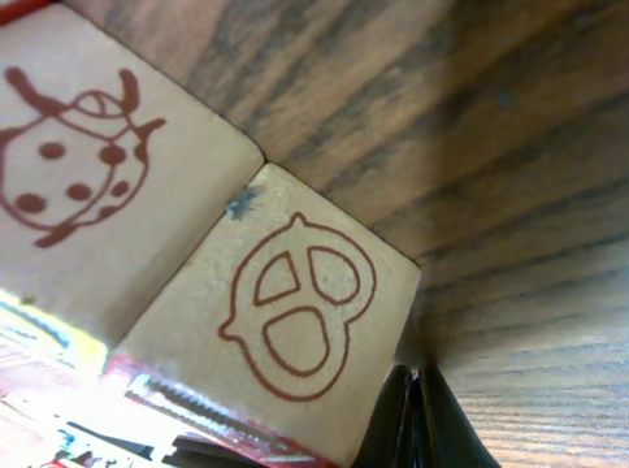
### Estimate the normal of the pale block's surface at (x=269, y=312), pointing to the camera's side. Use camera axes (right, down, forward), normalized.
(0.42, -0.33, -0.85)

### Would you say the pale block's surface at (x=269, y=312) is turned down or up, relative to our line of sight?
Up

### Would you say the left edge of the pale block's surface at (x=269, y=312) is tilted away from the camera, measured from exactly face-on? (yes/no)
No

